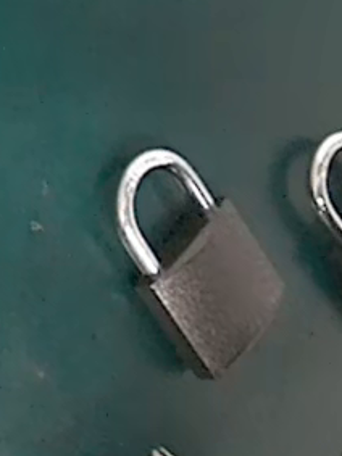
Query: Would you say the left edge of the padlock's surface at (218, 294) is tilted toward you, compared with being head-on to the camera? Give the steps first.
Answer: Normal (right, down, forward): (0.61, 0.03, -0.79)
Result: Yes
